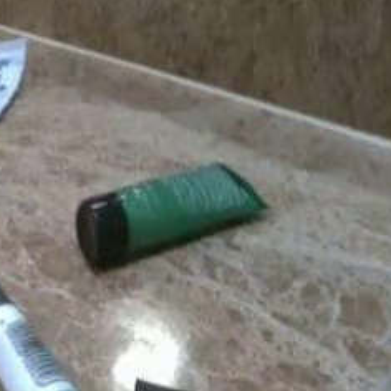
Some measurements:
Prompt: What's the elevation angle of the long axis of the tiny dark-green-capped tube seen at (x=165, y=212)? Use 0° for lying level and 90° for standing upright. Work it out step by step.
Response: Ends: left (x=78, y=241); right (x=261, y=181)
Axis, right to left (right, down, forward): (-0.77, 0.20, -0.61)
Up: (-0.37, 0.37, -0.85)
Result: 61°

